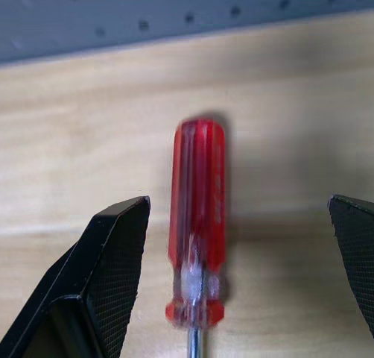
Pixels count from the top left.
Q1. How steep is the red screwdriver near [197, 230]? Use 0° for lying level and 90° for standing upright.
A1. 1 degree

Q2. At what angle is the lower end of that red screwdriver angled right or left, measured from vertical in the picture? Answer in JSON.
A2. {"direction": "left", "degrees": 1}

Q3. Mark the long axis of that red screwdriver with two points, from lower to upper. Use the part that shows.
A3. [194, 357] and [200, 117]

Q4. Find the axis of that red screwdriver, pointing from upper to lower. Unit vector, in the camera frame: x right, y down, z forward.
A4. (-0.03, 0.96, -0.27)

